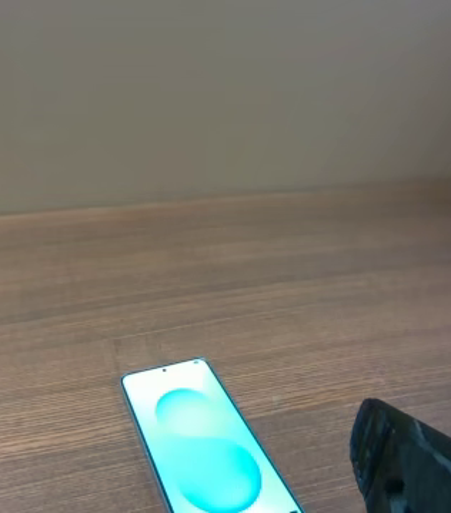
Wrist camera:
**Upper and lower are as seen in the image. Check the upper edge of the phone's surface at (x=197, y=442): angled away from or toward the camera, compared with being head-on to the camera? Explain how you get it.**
Normal (right, down, forward): [0.07, -0.87, -0.50]
Result: away from the camera

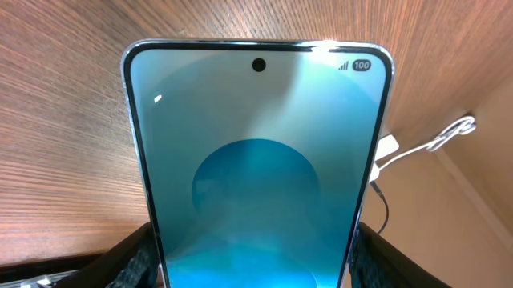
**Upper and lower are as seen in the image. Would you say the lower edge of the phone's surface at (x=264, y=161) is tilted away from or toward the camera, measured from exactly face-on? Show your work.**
Normal (right, down, forward): [-0.01, 0.40, -0.92]
Result: away from the camera

